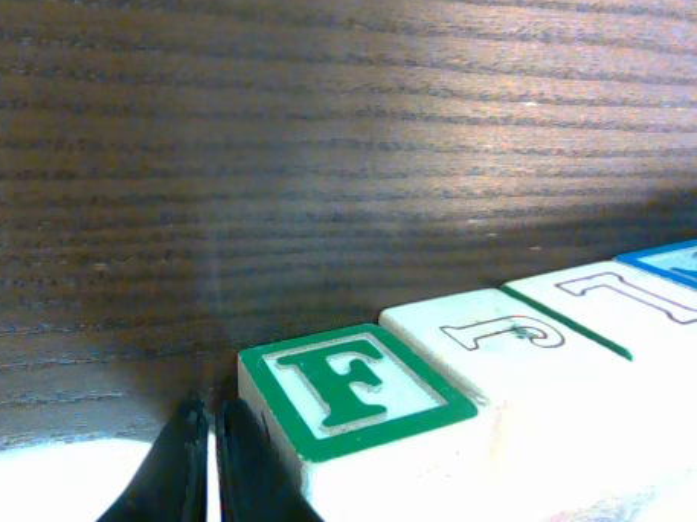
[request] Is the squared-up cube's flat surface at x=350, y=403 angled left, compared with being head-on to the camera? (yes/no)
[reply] no
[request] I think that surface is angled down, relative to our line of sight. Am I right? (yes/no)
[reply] no
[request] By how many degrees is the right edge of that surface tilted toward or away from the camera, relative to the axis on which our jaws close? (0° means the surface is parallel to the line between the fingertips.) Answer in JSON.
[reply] {"direction": "toward", "degrees": 2}
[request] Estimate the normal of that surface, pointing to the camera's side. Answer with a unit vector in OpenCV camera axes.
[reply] x=0.09, y=-0.89, z=-0.45
